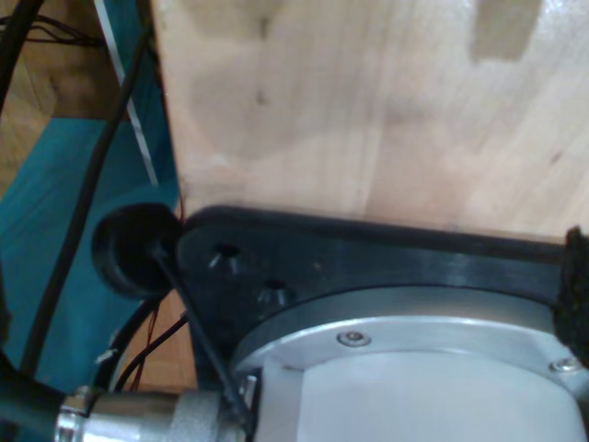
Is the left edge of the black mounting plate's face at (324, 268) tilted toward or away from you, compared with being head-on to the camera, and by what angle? 7° away
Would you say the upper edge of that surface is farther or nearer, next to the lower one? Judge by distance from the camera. nearer
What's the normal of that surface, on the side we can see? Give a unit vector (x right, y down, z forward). (-0.11, 0.73, -0.68)
